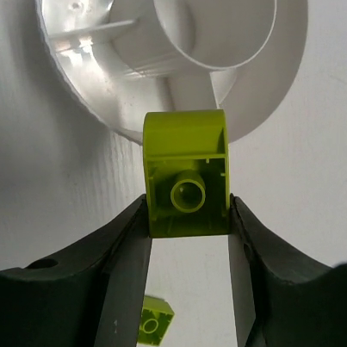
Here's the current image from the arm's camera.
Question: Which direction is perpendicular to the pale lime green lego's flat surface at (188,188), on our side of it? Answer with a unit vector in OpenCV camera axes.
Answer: x=-0.10, y=0.18, z=-0.98

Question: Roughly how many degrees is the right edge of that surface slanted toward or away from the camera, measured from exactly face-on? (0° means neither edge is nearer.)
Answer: Toward the camera by 3°.

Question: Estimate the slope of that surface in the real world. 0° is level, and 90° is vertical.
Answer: 26°.

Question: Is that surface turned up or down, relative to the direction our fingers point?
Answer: Up.

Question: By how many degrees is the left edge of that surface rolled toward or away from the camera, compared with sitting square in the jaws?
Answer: 0°.

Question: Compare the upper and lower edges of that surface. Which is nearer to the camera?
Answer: The upper edge.

